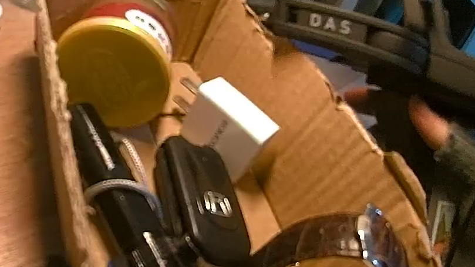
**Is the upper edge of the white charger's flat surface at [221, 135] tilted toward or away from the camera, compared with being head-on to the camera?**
toward

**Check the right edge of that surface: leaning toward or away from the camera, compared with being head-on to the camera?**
toward

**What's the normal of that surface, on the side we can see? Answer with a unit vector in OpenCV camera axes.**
(-0.36, 0.28, -0.89)

